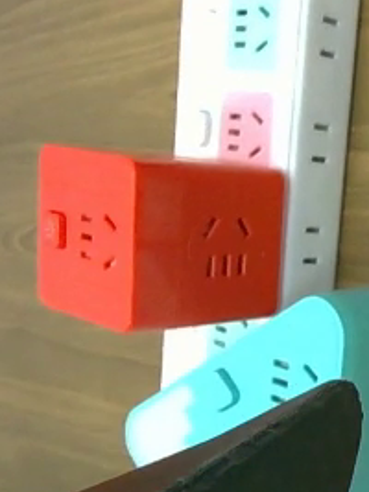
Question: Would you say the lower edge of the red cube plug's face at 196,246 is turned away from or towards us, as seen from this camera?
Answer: away from us

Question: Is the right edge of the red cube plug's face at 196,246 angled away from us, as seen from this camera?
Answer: yep

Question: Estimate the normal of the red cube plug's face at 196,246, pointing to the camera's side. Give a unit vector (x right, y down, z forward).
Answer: [0.51, 0.16, -0.84]

